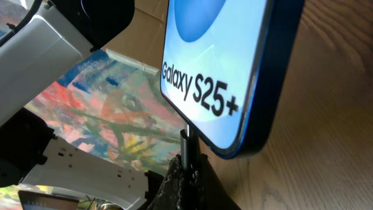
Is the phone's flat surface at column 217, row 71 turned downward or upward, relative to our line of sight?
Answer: upward
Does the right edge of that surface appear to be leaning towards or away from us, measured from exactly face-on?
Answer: towards us
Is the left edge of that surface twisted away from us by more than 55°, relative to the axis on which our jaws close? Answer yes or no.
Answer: yes
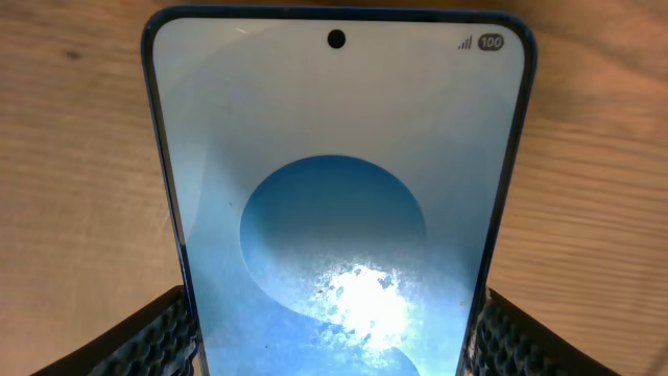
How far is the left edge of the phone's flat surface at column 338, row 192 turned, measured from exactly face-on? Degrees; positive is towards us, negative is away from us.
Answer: -1
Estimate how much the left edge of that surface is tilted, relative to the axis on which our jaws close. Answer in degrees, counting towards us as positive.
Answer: -1
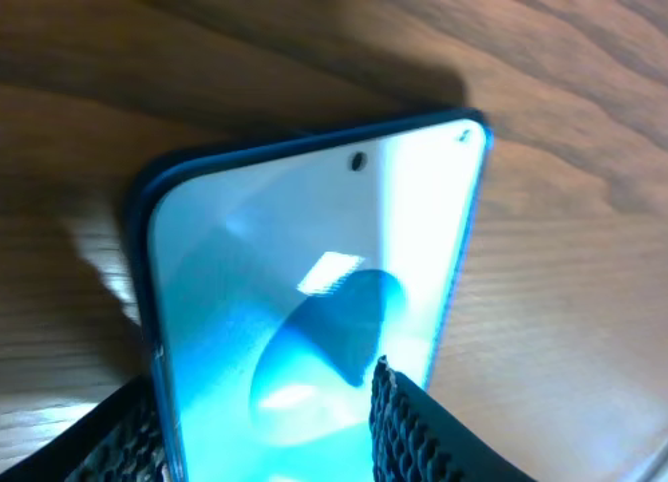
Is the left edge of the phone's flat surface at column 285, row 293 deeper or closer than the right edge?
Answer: closer
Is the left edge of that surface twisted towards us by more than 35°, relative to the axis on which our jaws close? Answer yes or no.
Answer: no
